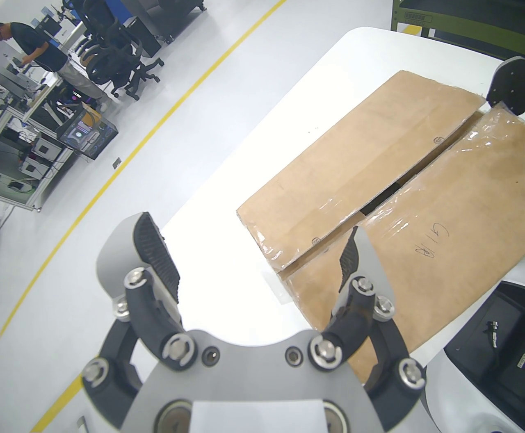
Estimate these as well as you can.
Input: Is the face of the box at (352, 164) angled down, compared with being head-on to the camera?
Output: No.
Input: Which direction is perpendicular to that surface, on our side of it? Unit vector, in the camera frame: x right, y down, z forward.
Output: [-0.43, -0.41, -0.81]
